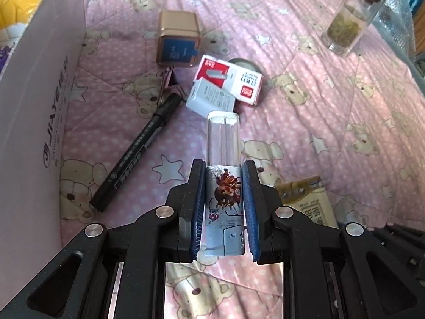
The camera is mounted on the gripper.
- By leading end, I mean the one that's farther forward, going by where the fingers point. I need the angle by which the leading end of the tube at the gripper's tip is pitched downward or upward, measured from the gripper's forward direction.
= Upward by 40 degrees.
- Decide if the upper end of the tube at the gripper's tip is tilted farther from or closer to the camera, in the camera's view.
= Farther from the camera.
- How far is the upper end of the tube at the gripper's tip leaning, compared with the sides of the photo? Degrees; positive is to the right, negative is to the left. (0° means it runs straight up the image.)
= 0
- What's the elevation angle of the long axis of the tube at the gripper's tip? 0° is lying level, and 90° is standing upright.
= 2 degrees.
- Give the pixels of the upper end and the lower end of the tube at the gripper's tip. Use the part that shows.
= (223, 111) and (224, 256)
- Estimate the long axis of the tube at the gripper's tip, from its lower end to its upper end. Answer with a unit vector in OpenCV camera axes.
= (0.02, -0.93, 0.37)
